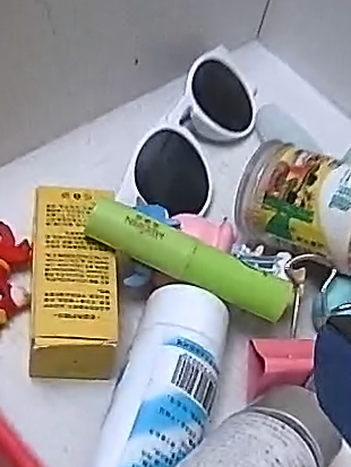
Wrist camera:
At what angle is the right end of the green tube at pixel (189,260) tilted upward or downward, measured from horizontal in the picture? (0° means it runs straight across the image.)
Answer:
Downward by 25 degrees
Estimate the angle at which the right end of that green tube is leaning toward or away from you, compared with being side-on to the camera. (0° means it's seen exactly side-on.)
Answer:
Away from me by 3 degrees
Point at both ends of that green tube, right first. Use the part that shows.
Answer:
(289,307) and (89,213)
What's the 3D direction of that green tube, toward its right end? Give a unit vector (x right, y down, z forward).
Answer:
x=0.90, y=0.43, z=0.02
